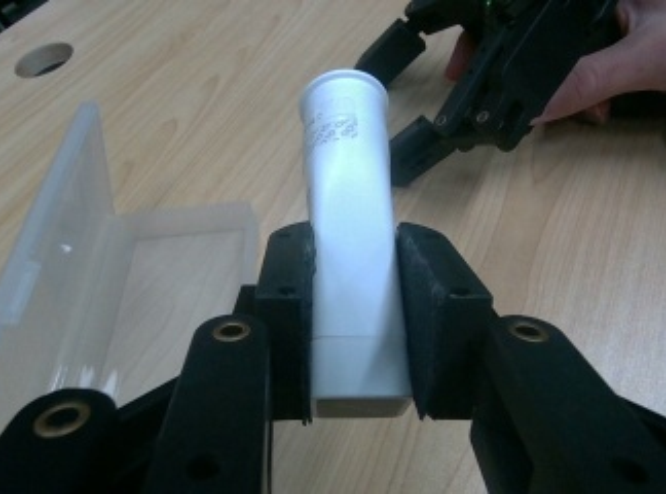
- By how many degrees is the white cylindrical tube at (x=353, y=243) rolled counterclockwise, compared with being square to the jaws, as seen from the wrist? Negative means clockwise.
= 1
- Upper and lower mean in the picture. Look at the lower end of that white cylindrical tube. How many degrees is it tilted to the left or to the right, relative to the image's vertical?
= right by 3°
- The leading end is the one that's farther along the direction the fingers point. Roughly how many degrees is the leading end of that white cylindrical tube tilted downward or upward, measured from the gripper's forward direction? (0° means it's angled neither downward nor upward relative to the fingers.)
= up by 46°
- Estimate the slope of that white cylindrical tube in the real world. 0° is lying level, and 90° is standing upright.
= 8°
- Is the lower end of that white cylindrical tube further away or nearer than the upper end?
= nearer
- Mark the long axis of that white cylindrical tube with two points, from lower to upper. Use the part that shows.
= (x=362, y=416) and (x=343, y=70)
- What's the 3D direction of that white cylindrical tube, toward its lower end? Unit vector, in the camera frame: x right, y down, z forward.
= [0.03, 0.89, -0.45]
